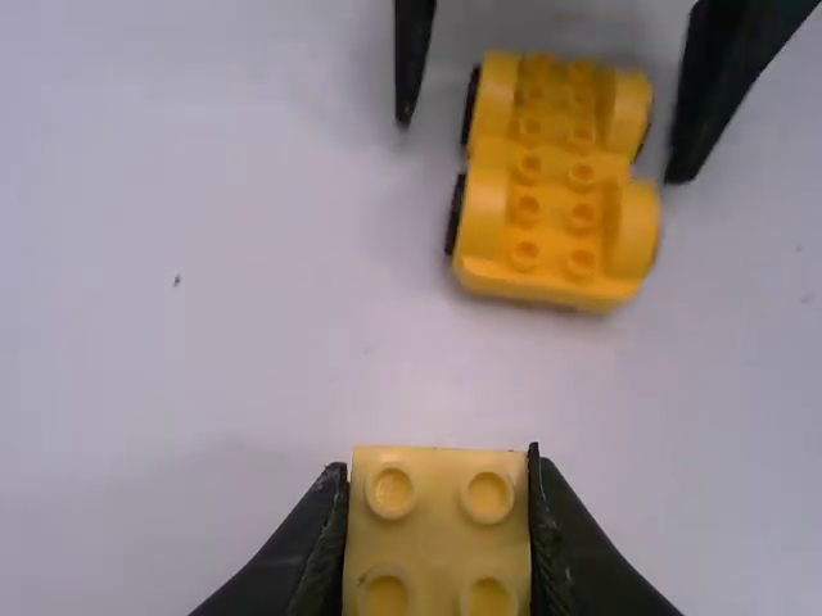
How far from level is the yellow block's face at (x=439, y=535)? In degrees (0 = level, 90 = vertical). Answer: 6°.
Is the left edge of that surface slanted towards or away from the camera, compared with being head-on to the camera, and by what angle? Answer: 0°.
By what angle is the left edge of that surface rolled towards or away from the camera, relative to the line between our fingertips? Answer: Away from the camera by 2°.
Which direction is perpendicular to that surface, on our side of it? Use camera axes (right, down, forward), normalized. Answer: [-0.05, -0.40, -0.91]
